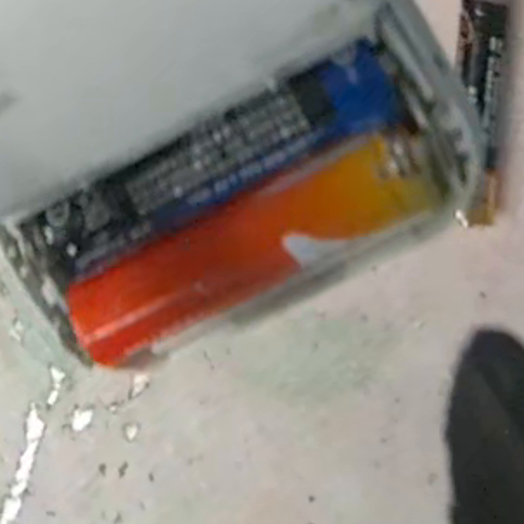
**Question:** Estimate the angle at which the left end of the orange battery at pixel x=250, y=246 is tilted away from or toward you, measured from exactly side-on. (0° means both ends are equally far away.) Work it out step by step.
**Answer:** Ends: left x=76, y=335; right x=422, y=156
Axis, right to left (right, down, forward): x=-0.90, y=0.43, z=0.09
Result: Away by 5 deg

